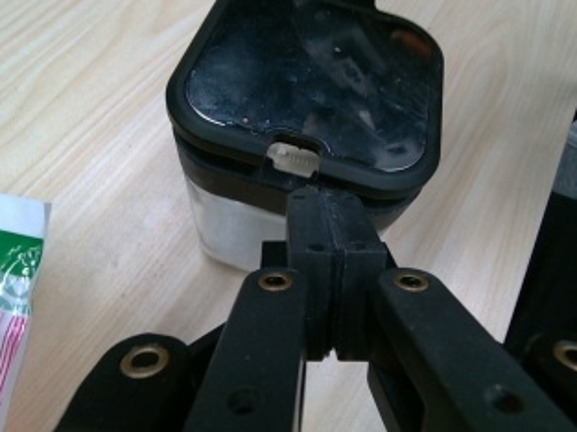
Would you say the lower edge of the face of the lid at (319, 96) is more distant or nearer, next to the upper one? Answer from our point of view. nearer
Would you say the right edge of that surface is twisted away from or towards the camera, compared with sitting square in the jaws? away from the camera
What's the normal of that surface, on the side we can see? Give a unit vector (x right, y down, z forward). (0.14, -0.43, -0.89)
